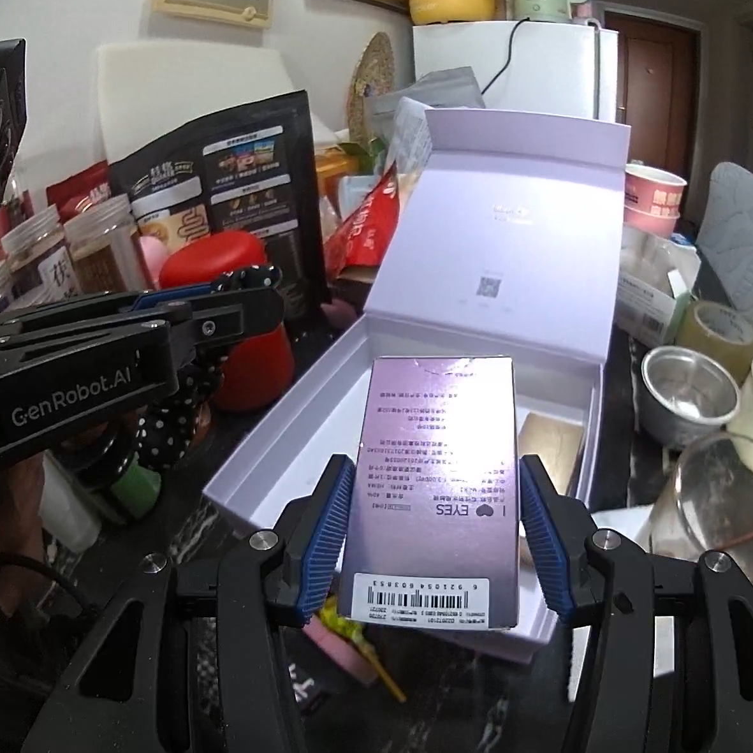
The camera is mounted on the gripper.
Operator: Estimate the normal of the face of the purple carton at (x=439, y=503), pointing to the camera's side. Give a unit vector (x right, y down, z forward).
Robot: (-0.20, -0.54, -0.81)
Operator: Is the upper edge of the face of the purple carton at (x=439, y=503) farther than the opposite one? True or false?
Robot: true
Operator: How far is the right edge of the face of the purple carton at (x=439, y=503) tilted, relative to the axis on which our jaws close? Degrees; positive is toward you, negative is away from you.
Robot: 5
